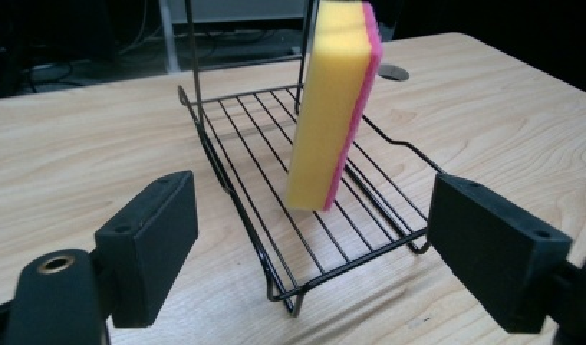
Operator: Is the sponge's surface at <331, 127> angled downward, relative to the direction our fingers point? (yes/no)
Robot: yes
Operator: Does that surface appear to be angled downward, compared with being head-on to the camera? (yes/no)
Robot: yes
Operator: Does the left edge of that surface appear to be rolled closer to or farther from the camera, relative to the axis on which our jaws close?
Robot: farther
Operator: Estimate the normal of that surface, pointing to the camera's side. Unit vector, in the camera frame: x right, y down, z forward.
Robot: [-0.14, 0.68, -0.71]
